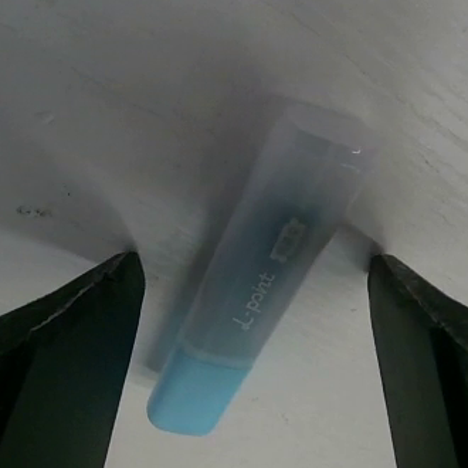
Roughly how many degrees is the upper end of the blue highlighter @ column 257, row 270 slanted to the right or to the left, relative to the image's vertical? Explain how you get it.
Ends: upper column 338, row 117; lower column 169, row 434
Result: to the right by 28 degrees

